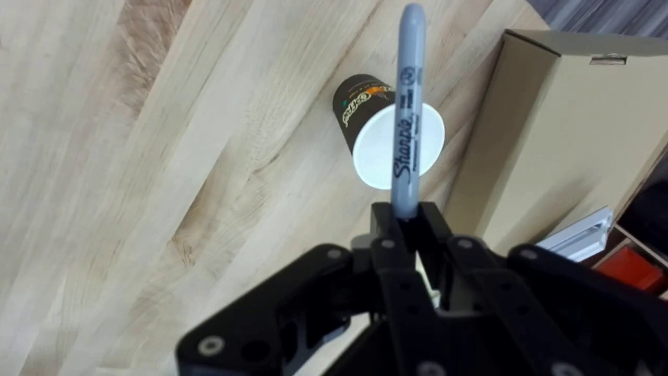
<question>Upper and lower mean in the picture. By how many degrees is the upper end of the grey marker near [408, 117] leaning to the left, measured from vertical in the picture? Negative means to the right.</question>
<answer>-2</answer>
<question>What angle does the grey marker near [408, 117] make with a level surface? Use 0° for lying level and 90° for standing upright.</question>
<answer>27°</answer>
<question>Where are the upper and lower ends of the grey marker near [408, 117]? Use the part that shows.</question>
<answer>[412, 4] and [404, 219]</answer>
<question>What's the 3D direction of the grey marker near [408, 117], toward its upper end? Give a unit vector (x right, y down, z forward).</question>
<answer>x=0.00, y=-0.98, z=-0.18</answer>
